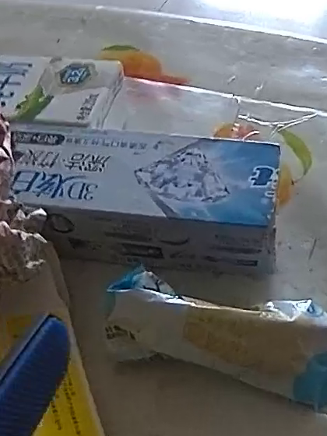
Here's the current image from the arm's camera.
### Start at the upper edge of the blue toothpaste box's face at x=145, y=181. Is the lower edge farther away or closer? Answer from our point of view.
closer

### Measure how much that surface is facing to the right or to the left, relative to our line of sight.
8 degrees left

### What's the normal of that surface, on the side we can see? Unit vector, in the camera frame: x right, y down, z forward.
[-0.08, -0.60, -0.80]

